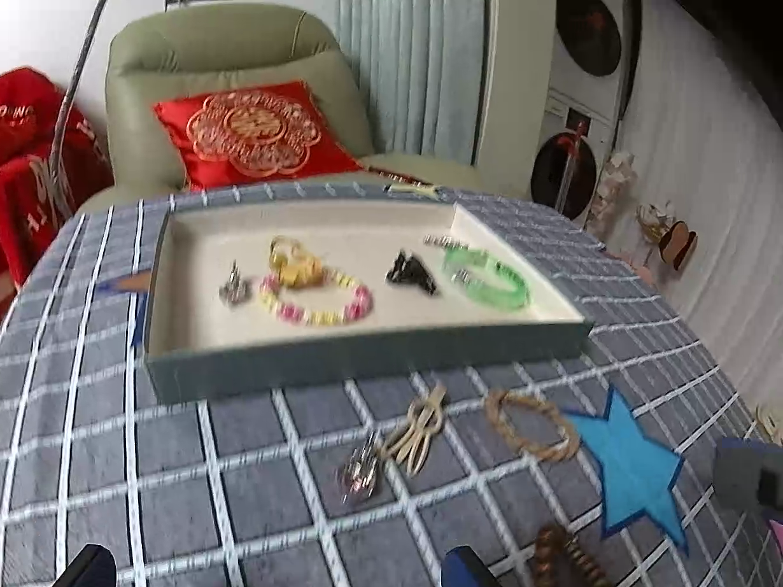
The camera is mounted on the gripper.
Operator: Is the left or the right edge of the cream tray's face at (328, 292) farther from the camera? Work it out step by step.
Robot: Normal (right, down, forward): x=0.18, y=-0.84, z=-0.50
Result: The right edge.
